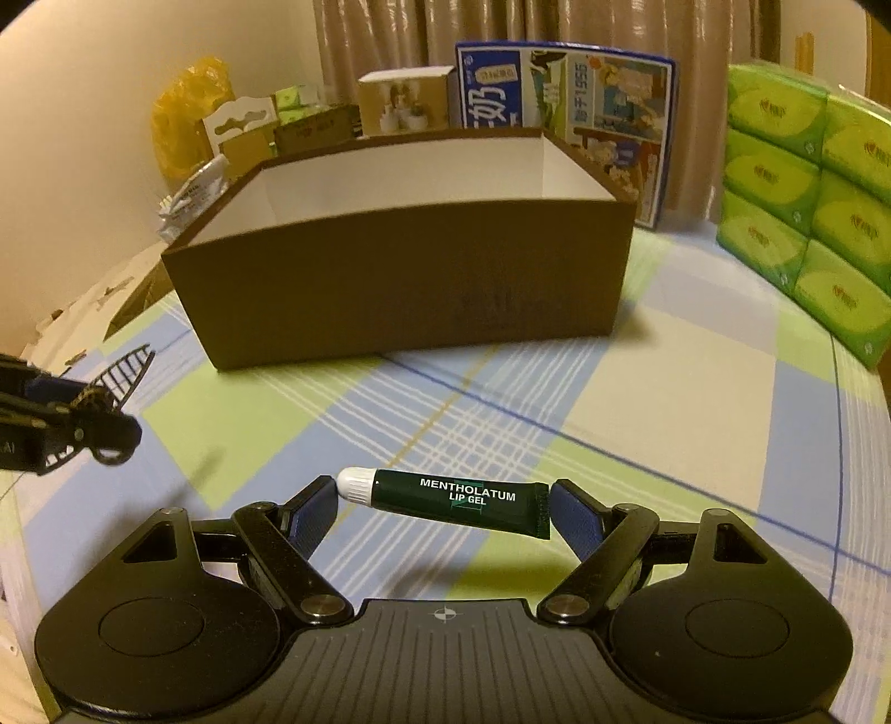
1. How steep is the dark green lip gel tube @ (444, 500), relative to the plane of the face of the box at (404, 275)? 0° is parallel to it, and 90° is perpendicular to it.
10 deg
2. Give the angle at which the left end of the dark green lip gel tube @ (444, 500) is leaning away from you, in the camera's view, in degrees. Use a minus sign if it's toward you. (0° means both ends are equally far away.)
0
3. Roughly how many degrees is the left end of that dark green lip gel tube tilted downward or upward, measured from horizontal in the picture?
up by 8 deg
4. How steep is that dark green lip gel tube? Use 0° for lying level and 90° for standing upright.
8 deg
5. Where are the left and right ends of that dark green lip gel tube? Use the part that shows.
(335, 482) and (552, 512)
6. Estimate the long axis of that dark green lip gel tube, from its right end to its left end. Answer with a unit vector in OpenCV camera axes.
[-0.99, -0.13, 0.04]
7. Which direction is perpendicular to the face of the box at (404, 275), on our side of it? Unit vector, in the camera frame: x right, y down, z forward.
[0.05, 0.68, -0.73]
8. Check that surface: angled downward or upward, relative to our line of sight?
down
